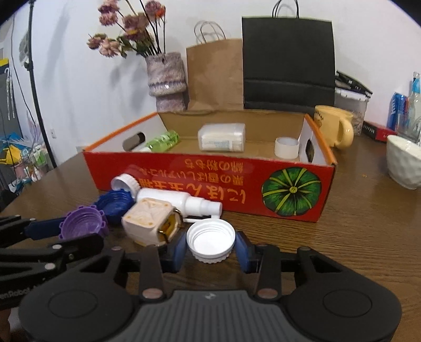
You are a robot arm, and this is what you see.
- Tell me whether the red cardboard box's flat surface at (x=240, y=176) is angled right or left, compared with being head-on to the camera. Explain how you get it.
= Normal (right, down, forward): (-0.31, 0.50, -0.81)
Result: left
